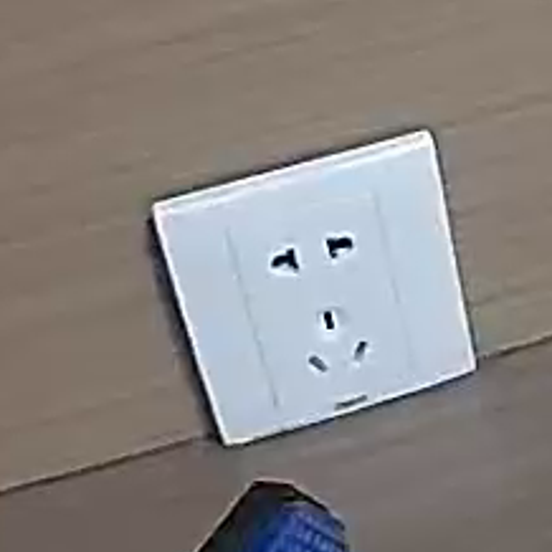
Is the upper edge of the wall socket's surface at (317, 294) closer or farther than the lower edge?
closer
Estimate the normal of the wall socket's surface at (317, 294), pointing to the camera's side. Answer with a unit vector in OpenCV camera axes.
[0.16, 0.49, -0.86]
